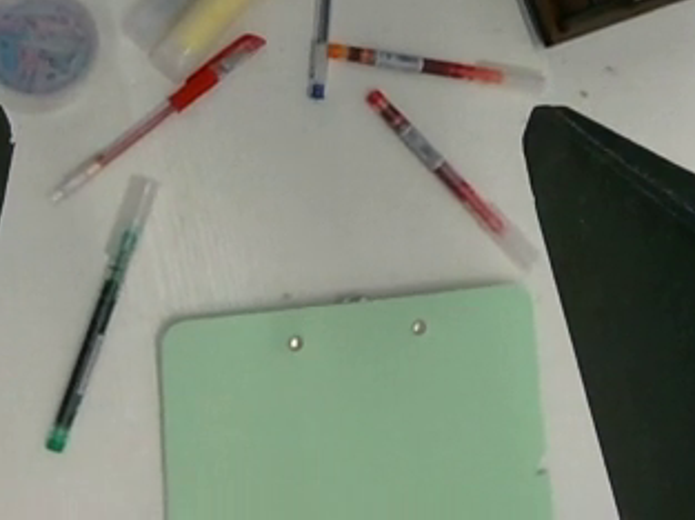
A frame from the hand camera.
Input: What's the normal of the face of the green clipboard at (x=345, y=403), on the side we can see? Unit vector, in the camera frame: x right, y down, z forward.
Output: (0.33, 0.07, -0.94)
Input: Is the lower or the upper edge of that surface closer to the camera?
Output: Upper
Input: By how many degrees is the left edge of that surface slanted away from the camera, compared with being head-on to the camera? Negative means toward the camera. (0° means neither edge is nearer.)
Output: -20
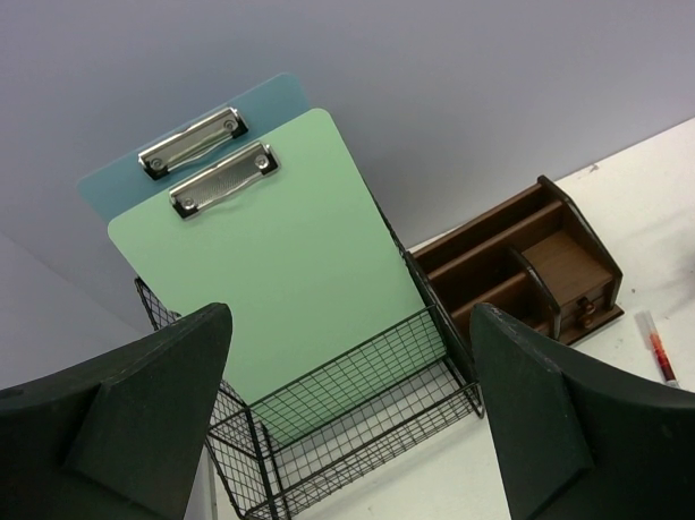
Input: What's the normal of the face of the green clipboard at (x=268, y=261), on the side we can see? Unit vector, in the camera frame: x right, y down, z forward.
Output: (0.21, 0.30, -0.93)
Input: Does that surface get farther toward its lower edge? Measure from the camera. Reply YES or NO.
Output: YES
